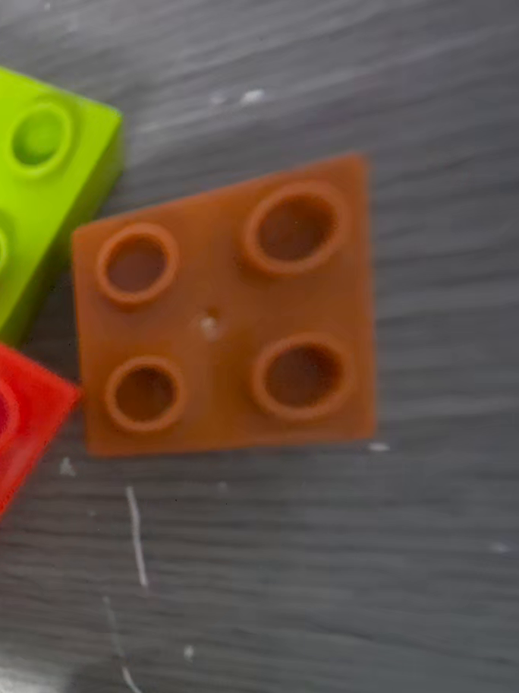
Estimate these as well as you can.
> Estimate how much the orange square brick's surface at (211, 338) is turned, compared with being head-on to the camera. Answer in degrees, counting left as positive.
-5
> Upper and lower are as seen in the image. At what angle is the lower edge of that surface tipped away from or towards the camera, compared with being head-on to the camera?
towards by 4°
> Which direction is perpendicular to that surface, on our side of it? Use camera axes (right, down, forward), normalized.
(0.15, -0.05, -0.99)
